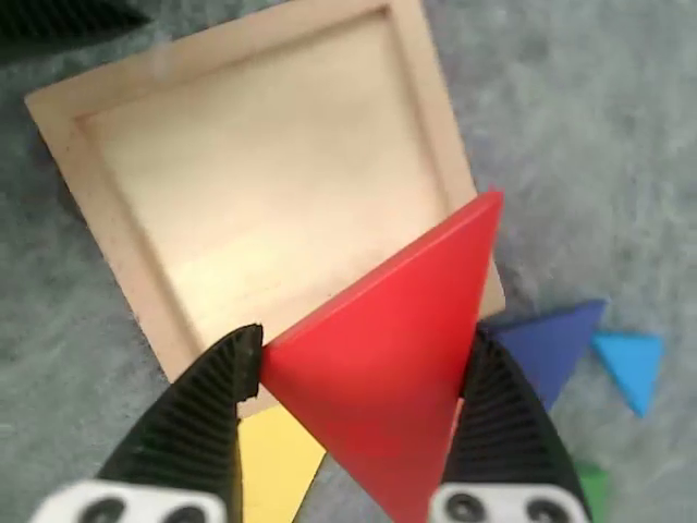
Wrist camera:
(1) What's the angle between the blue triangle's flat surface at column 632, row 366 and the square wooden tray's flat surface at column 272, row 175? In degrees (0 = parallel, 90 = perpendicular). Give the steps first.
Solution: Normal (right, down, forward): (0.15, 0.20, -0.97)
Other normal: (0.18, 0.22, -0.96)
Result: 2°
